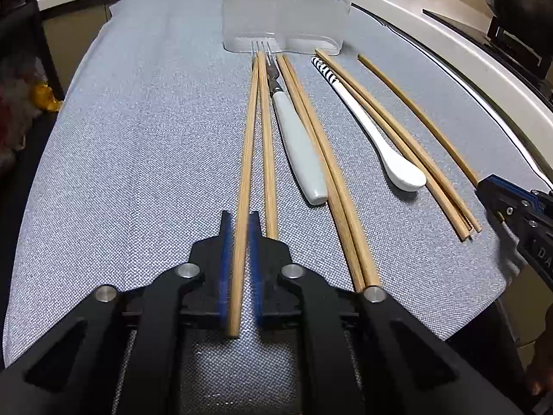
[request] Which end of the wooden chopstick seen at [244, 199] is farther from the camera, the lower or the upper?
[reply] The upper end.
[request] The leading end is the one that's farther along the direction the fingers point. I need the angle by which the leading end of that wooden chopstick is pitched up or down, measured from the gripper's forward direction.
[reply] Up by 28°.
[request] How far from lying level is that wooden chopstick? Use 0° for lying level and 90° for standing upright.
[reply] 2°.
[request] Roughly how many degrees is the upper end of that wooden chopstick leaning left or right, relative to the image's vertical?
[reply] Right by 5°.
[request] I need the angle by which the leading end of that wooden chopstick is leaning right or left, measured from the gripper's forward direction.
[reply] Right by 5°.
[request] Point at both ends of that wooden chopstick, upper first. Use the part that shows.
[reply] [255, 60] and [231, 337]
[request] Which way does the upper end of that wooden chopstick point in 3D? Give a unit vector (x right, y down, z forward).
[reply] x=-0.01, y=-0.82, z=0.57
